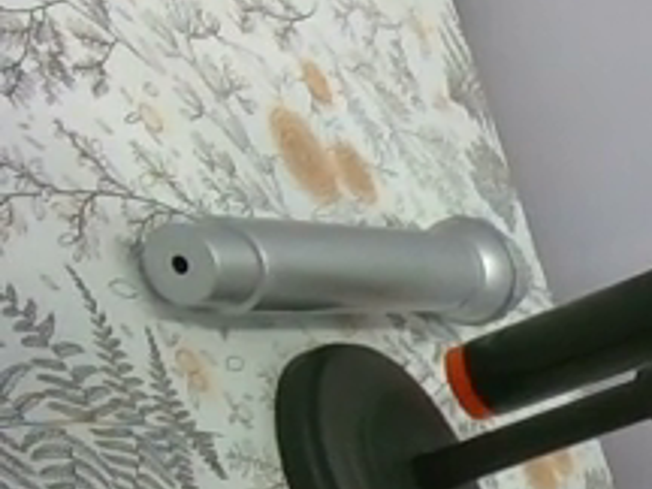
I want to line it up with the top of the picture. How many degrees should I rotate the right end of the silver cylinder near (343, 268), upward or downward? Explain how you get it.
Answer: Ends: right (522, 271); left (141, 265)
Result: Turn it up by 1°
